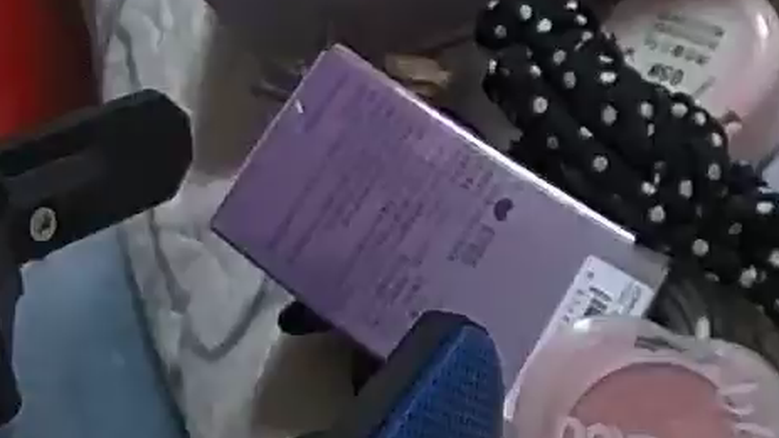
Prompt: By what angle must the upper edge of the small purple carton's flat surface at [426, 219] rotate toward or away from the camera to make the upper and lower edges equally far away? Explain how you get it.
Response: Normal (right, down, forward): [-0.26, -0.26, -0.93]
Result: turn it 16° toward the camera

